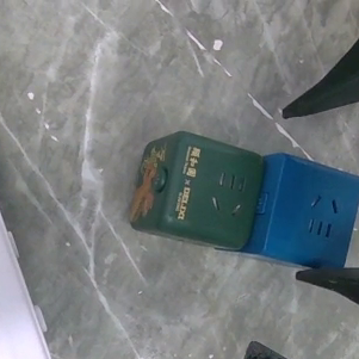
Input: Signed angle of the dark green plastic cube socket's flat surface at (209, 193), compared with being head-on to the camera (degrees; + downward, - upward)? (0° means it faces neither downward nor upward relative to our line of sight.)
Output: -1
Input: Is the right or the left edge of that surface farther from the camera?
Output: The right edge
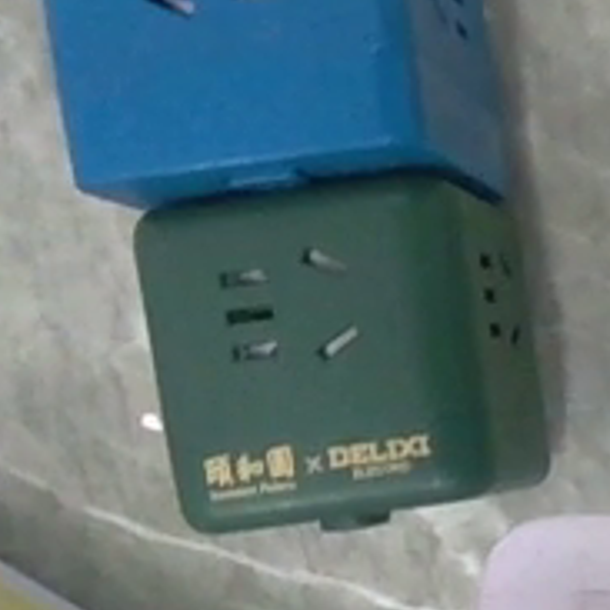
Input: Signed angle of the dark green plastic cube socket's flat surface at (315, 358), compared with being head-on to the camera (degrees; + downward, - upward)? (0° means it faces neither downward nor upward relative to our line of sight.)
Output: -1
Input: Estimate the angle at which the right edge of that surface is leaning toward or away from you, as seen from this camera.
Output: Toward me by 22 degrees
